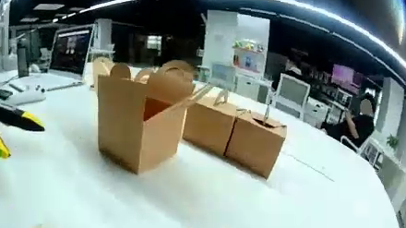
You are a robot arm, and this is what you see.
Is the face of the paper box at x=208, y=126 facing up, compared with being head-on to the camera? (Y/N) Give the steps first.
Normal (right, down, forward): x=-0.44, y=0.17, z=-0.88
Result: N
